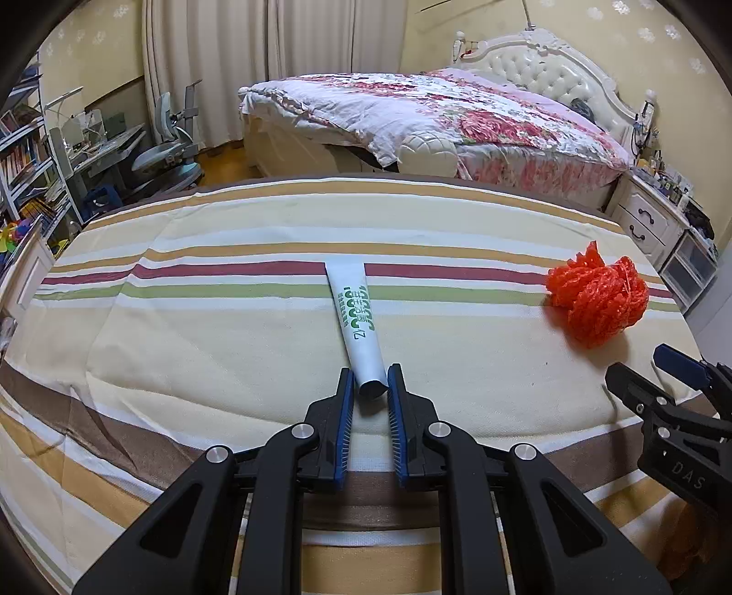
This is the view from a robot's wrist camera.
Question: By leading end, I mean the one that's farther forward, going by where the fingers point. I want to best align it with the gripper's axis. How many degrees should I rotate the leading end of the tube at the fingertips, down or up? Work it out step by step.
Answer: Ends: upper <342, 257>; lower <375, 398>
Axis, lower to upper (right, down, forward): [-0.19, -0.68, 0.71]
Fingers: [0.00, -0.23, 0.97]
Result: turn it down by 31 degrees

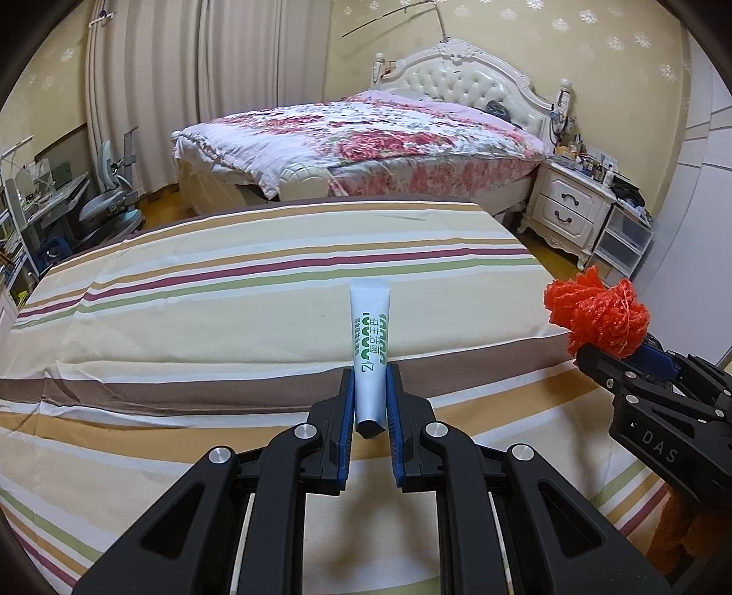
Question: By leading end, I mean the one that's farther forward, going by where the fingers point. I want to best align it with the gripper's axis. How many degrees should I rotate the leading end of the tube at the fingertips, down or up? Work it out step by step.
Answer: Ends: upper <369, 279>; lower <369, 439>
Axis, lower to upper (right, down, forward): [0.01, -0.71, 0.71]
Fingers: [0.00, -0.23, 0.97]
Result: turn it down by 32 degrees

